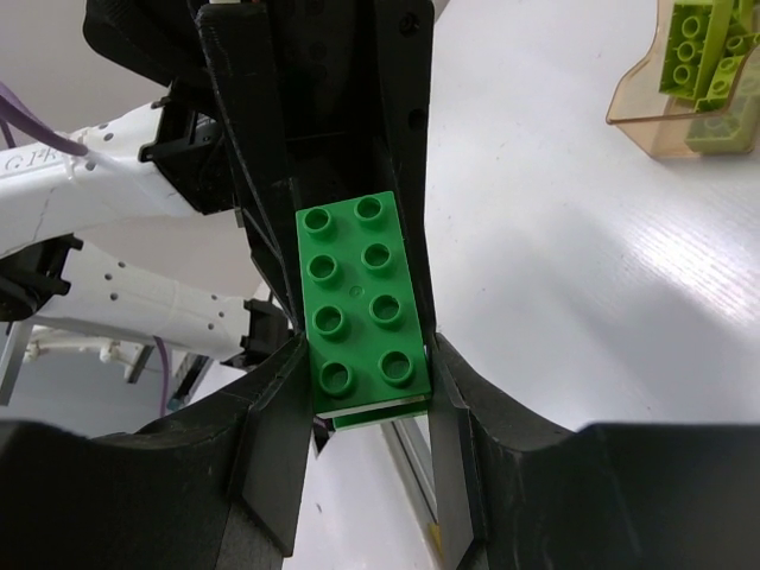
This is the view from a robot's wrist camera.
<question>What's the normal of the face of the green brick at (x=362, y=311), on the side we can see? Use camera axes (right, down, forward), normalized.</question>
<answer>[-0.11, -0.43, -0.90]</answer>
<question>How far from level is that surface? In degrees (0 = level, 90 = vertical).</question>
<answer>44 degrees</answer>
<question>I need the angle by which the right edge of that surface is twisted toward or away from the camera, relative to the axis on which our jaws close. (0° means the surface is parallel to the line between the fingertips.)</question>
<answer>toward the camera by 5 degrees</answer>
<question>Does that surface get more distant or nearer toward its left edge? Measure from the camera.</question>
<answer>more distant</answer>
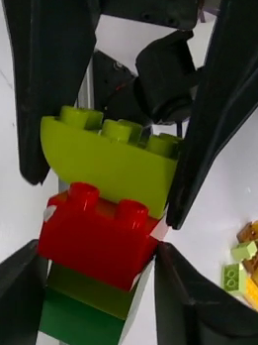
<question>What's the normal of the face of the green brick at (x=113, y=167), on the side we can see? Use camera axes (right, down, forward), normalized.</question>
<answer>[-0.27, 0.18, -0.95]</answer>
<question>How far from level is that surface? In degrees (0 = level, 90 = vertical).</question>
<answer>70 degrees</answer>
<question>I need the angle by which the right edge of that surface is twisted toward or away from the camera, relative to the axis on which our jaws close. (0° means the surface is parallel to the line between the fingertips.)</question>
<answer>toward the camera by 18 degrees</answer>
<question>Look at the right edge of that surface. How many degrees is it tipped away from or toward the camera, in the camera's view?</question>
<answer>toward the camera by 18 degrees</answer>
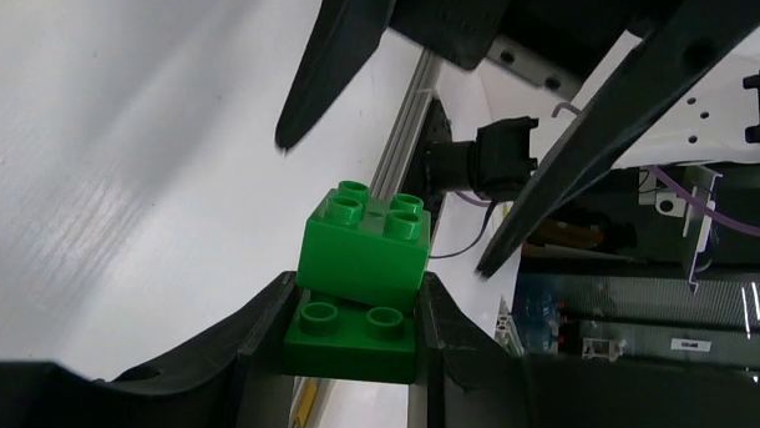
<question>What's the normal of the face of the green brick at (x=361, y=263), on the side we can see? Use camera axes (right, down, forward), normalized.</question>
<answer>[-0.06, 0.24, -0.97]</answer>
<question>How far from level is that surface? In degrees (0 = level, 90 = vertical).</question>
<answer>67 degrees</answer>
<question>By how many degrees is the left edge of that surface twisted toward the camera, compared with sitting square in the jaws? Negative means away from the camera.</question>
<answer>-5</answer>
